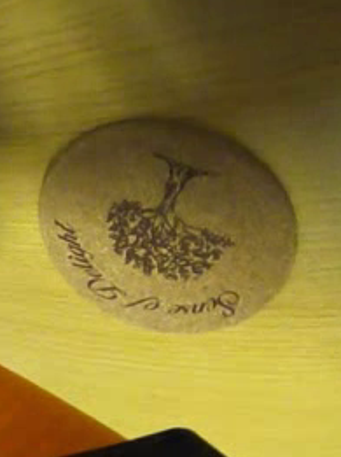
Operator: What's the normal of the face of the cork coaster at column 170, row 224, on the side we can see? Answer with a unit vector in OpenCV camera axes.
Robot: (-0.31, 0.58, -0.75)
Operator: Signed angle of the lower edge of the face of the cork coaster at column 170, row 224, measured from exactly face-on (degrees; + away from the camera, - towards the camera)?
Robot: 37
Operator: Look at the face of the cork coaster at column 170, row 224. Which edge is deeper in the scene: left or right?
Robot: Left.
